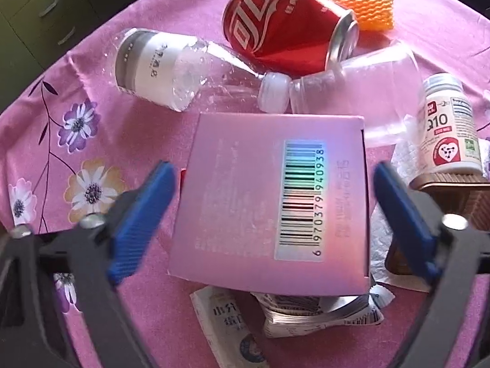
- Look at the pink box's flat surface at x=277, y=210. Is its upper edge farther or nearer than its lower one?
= Farther.
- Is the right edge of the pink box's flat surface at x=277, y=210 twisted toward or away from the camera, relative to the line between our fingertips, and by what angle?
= Toward the camera by 5°.
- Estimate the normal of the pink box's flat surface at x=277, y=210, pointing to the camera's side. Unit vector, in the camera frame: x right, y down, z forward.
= x=-0.16, y=-0.32, z=-0.93
